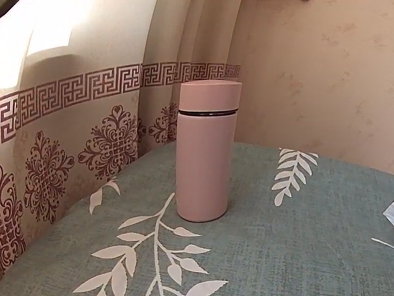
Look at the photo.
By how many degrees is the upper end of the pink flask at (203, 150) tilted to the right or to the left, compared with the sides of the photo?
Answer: right by 5 degrees
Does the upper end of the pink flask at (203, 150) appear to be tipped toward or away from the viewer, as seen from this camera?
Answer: toward
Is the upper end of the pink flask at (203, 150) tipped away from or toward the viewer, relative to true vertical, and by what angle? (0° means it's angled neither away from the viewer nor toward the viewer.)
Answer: 0 degrees
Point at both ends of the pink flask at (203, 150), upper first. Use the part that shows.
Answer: (212, 79) and (200, 222)
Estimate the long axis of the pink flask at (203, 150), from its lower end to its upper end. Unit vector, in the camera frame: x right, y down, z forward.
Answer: x=0.02, y=-0.95, z=-0.32
